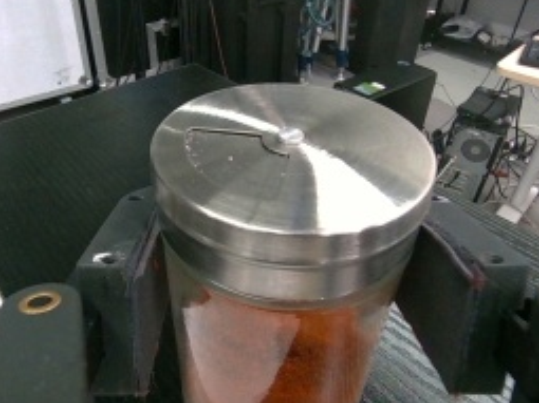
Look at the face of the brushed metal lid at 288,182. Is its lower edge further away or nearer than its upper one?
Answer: nearer
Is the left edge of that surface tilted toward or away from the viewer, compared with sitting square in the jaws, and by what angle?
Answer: 0°
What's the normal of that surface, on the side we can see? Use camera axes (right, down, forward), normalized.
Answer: x=0.06, y=-0.77, z=-0.64
